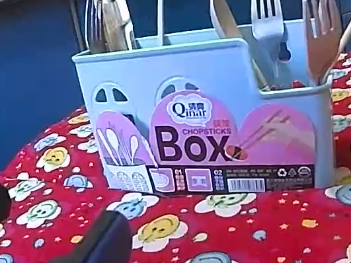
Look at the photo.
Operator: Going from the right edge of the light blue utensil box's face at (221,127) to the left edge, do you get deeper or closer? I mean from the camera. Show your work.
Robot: Normal (right, down, forward): (-0.30, 0.38, -0.88)
Result: deeper
